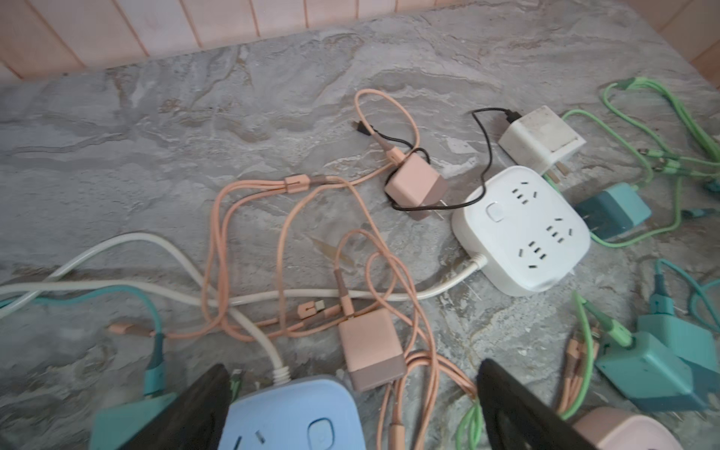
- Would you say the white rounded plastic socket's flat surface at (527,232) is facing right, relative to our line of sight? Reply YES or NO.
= YES
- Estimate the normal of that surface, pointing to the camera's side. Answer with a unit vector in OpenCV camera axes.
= [0.11, -0.38, -0.92]
